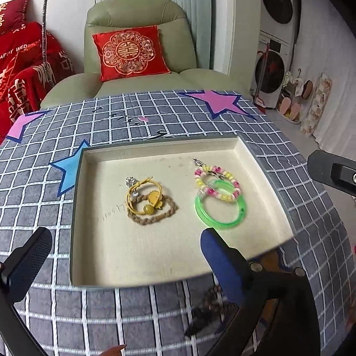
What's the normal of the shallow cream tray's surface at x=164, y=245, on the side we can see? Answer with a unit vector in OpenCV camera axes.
(0.15, -0.64, -0.75)
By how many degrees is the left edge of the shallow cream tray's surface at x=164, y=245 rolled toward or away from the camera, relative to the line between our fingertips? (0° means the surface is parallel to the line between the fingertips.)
5° away from the camera
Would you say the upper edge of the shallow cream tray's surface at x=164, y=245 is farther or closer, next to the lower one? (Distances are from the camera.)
farther
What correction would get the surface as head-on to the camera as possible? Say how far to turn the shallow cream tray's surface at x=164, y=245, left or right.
turn it 7° left
